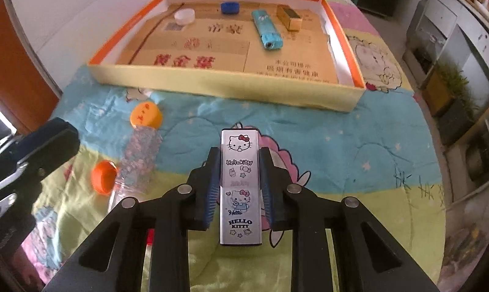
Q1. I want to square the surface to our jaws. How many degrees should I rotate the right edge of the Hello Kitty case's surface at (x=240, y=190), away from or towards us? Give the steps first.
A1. Normal (right, down, forward): x=-0.01, y=-0.38, z=-0.93
Line between the fingertips: x=1.00, y=0.00, z=0.02
Result: turn it away from us by 2°

